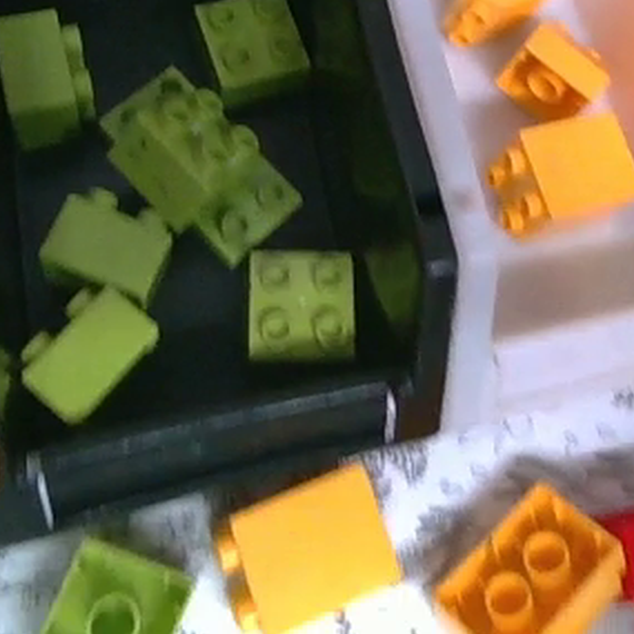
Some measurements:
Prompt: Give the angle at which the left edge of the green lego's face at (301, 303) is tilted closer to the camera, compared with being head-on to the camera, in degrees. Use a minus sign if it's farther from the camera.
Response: 9

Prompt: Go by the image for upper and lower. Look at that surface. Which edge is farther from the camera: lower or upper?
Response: upper

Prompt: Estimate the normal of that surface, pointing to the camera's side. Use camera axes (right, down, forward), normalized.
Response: [0.16, -0.19, -0.97]

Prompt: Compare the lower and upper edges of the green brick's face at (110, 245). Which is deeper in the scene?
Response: upper

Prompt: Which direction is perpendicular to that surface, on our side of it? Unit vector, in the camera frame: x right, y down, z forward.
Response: [0.18, -0.16, -0.97]

